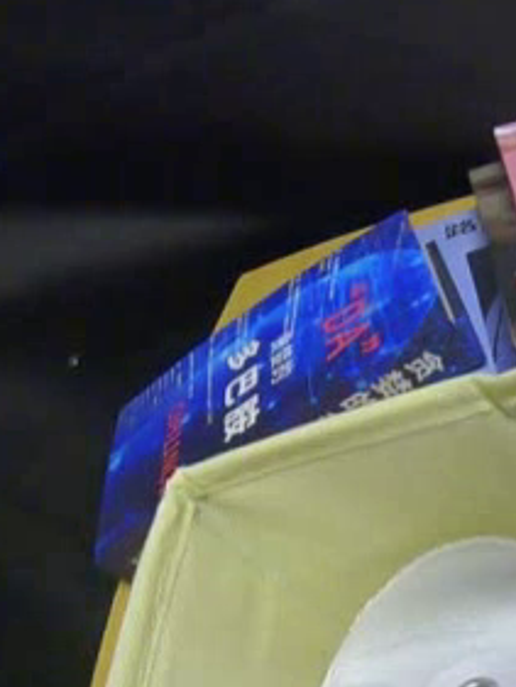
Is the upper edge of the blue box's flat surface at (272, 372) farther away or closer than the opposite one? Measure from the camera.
farther away

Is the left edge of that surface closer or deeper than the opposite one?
deeper

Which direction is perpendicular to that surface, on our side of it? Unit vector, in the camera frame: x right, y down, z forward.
x=-0.69, y=-0.62, z=-0.38

